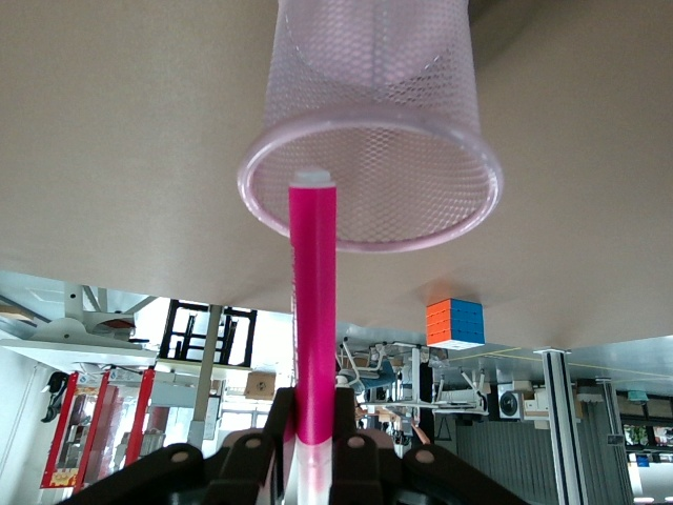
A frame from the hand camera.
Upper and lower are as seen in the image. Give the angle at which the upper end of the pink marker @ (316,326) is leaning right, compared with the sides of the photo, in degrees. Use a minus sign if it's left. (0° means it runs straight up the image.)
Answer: 0
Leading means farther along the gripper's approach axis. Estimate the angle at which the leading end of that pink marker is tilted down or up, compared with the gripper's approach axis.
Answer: Down by 69°
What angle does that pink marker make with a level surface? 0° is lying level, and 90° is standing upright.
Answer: 42°
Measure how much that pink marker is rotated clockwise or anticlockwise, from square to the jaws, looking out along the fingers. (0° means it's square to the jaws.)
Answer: Clockwise by 3°
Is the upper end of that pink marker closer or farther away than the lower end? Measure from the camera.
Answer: Closer
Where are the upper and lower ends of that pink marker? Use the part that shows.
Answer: (315,169) and (316,504)
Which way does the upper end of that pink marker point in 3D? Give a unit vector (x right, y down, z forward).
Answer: [0.02, -0.91, -0.42]
